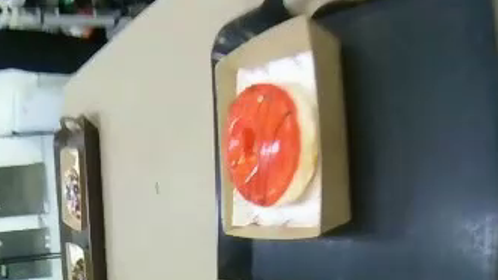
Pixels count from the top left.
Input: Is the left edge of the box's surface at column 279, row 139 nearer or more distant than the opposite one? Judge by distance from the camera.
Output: more distant
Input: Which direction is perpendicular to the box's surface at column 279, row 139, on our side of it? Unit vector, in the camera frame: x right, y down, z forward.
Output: [-0.83, -0.04, -0.56]
